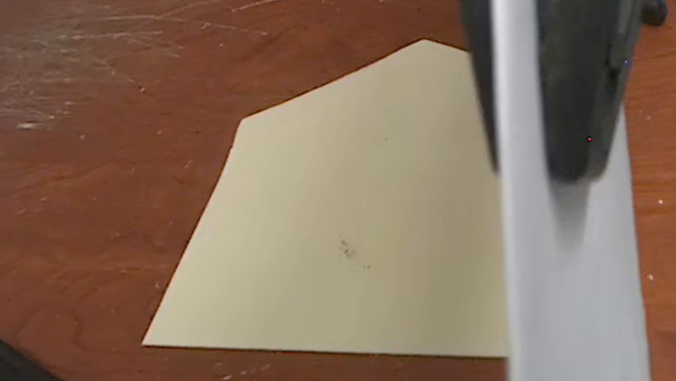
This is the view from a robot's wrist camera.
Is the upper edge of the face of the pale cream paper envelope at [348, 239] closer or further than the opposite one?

further

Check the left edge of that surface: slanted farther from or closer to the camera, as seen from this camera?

farther from the camera

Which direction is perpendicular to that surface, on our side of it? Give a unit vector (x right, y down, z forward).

x=-0.43, y=-0.56, z=-0.71

